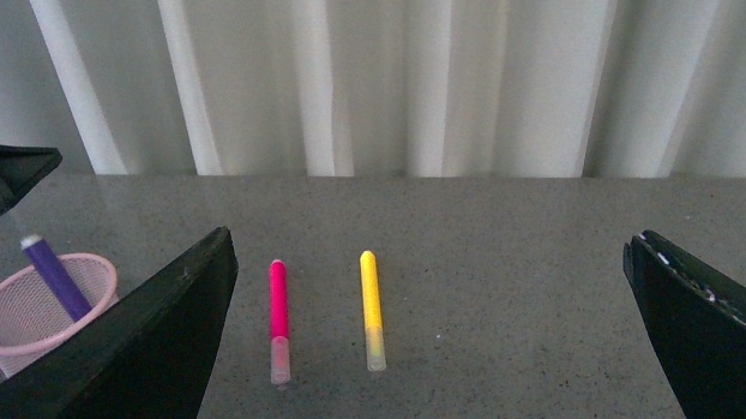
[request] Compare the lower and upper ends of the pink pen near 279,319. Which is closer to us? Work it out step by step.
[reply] Ends: lower 280,384; upper 278,259
Axis, upper to lower (right, down, forward): x=0.18, y=0.65, z=-0.74
Result: Lower
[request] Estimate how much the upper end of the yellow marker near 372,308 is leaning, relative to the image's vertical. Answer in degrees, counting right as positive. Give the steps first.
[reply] Ends: upper 367,251; lower 377,370
Result: -5
